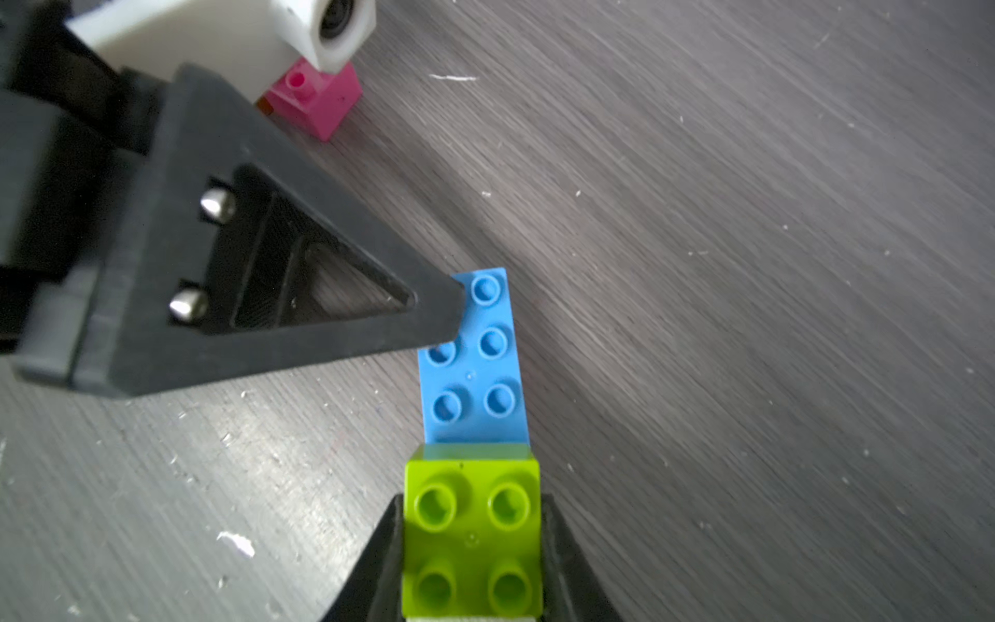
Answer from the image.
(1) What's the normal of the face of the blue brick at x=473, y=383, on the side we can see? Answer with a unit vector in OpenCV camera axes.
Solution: [0.01, -0.21, -0.98]
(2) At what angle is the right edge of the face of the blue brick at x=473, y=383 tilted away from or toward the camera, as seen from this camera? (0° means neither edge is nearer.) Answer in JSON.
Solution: {"direction": "toward", "degrees": 3}
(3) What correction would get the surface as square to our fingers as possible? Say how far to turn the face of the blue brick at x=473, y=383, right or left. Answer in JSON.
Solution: {"turn": "right", "degrees": 2}
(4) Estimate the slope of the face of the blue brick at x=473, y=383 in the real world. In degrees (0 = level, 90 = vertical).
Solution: 1°
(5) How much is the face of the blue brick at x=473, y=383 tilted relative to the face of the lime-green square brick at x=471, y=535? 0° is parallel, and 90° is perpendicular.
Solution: 2°
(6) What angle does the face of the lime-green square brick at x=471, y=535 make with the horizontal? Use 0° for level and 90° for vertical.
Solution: 3°
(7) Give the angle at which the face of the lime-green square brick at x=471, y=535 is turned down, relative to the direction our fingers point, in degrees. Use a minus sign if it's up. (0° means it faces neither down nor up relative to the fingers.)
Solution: -39
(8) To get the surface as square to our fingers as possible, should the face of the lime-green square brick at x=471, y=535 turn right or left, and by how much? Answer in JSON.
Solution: {"turn": "right", "degrees": 4}
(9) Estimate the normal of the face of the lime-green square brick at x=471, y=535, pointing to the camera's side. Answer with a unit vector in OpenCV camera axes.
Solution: [-0.02, -0.23, -0.97]
